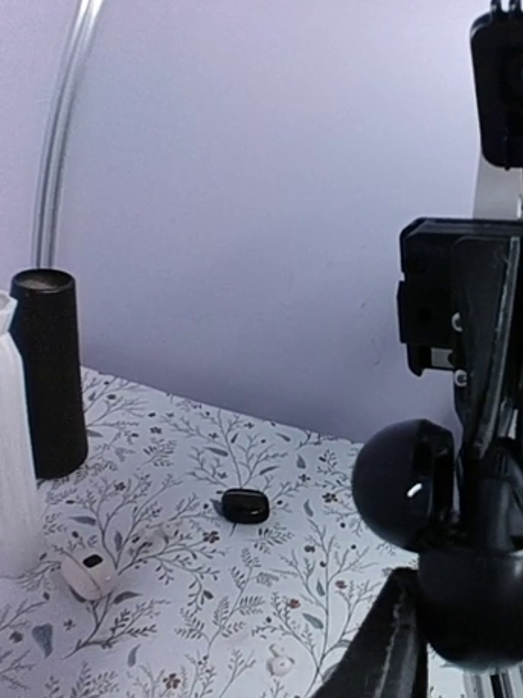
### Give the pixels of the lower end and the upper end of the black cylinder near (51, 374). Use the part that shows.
(63, 477) and (49, 270)

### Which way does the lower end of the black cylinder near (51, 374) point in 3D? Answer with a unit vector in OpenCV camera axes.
(-0.11, 0.93, 0.36)

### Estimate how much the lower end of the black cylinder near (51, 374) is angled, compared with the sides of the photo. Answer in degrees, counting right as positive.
4

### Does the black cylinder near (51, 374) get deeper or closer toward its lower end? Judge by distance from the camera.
Deeper

